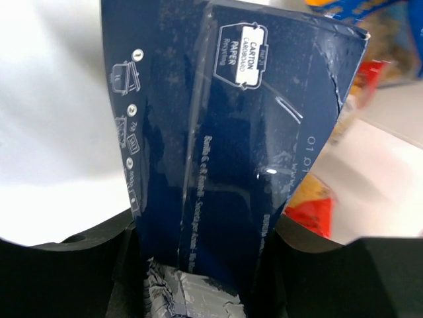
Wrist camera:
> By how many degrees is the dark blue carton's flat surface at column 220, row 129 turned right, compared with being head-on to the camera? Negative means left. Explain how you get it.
Normal (right, down, forward): (-0.05, 0.27, -0.96)
Result: -1
